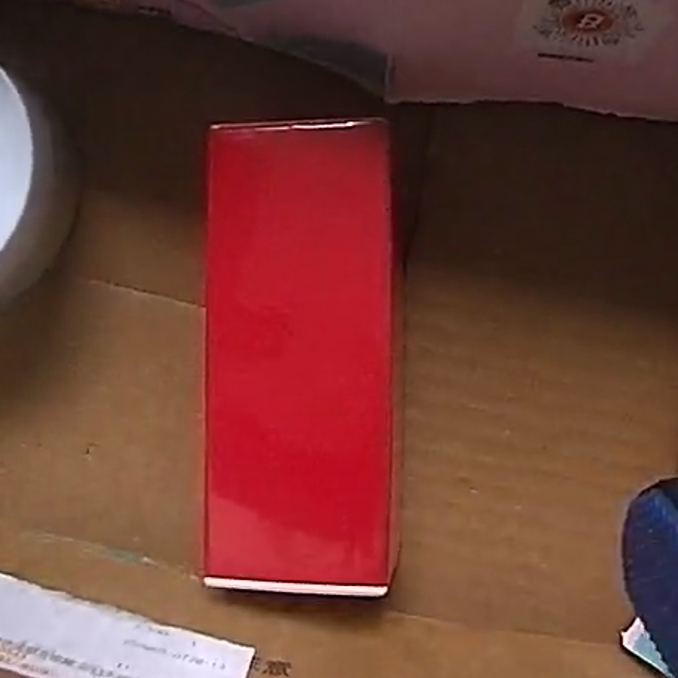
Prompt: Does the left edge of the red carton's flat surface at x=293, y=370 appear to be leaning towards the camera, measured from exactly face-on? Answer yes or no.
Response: no

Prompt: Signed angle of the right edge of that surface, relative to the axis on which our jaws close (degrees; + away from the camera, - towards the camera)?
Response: -14

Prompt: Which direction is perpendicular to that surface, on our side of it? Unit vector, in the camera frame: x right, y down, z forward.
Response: (-0.12, -0.01, -0.99)

